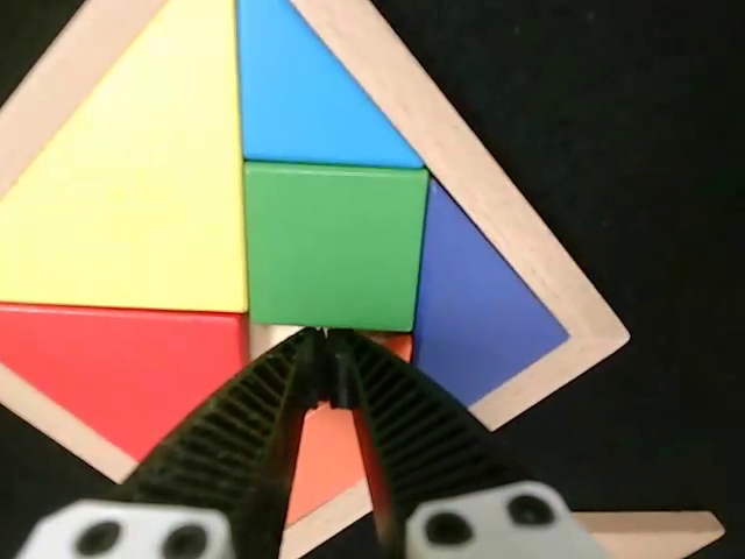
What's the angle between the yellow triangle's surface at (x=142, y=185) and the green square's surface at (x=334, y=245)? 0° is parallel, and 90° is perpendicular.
2 degrees

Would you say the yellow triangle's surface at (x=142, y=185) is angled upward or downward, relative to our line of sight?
downward

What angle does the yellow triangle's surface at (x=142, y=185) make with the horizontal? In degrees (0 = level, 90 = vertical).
0 degrees

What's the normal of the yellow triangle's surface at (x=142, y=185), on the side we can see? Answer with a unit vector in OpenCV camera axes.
[0.04, 0.41, -0.91]

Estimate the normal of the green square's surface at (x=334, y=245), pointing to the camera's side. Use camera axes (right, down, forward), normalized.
[0.02, 0.42, -0.91]

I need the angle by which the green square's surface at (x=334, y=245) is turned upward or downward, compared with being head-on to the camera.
downward by 21 degrees

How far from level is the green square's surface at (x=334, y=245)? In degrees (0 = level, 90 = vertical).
2 degrees

